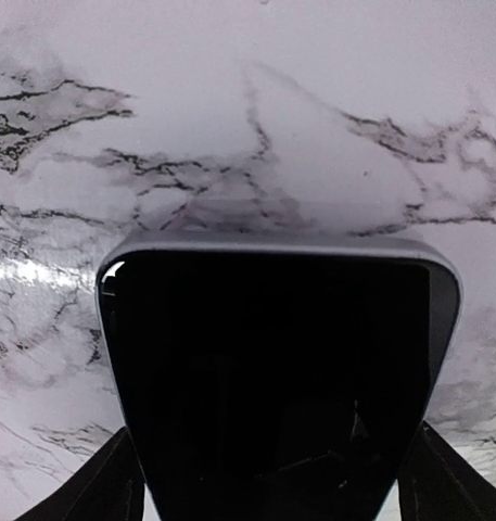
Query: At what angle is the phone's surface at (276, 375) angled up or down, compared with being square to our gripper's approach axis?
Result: Up by 4 deg
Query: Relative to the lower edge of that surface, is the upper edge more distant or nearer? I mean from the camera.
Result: Nearer
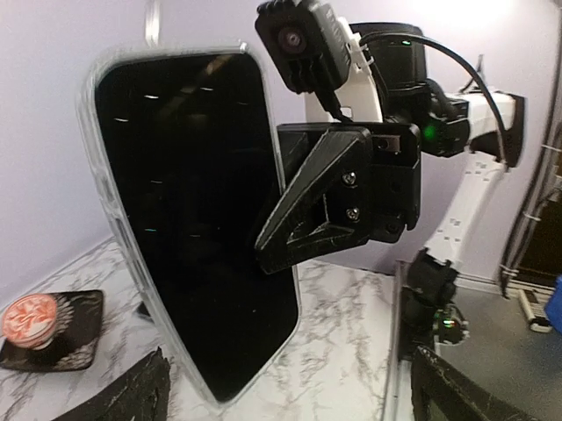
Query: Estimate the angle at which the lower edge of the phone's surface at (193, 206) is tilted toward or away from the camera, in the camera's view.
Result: Away from the camera by 7 deg
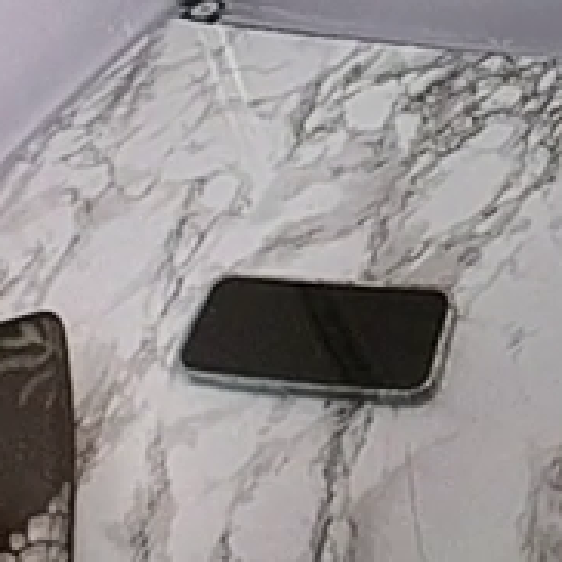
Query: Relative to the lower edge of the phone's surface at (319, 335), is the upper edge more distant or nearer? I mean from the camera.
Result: More distant
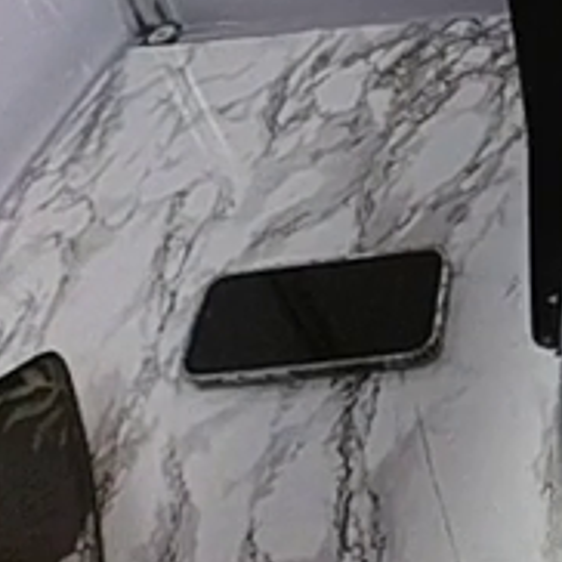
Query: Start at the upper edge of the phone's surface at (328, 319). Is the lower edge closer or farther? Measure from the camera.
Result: Closer
